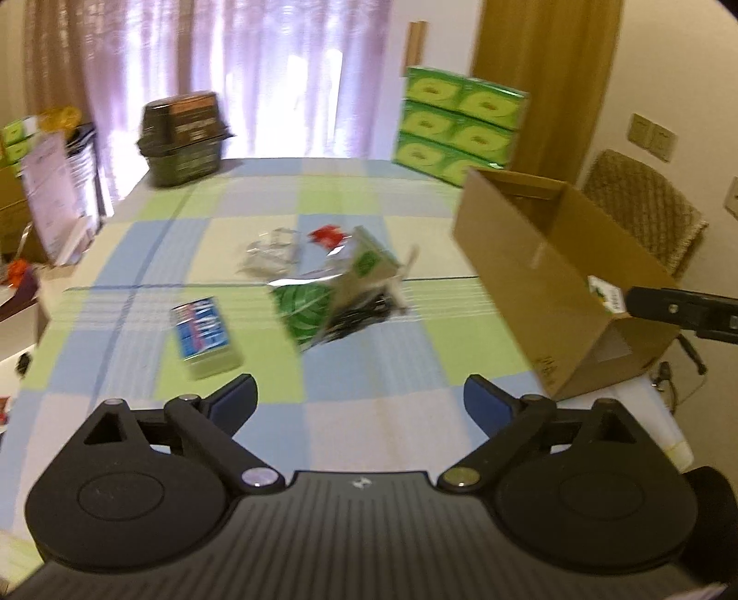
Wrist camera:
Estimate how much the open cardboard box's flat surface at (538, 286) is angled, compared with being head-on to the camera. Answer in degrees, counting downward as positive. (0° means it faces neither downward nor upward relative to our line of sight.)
4
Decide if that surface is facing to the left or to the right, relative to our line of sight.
Left
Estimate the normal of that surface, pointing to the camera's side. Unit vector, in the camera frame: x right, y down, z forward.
x=-0.98, y=0.06, z=-0.19
